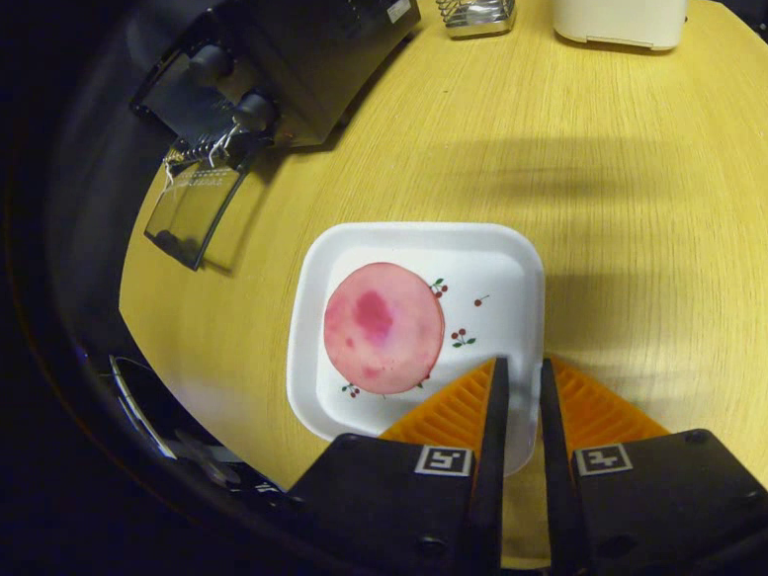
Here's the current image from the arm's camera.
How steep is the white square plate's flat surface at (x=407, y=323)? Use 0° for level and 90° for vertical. 2 deg
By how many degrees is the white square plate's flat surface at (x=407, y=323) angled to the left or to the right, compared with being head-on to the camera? 25 deg left
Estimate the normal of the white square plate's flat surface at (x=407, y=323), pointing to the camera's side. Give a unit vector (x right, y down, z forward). x=-0.48, y=-0.19, z=-0.86
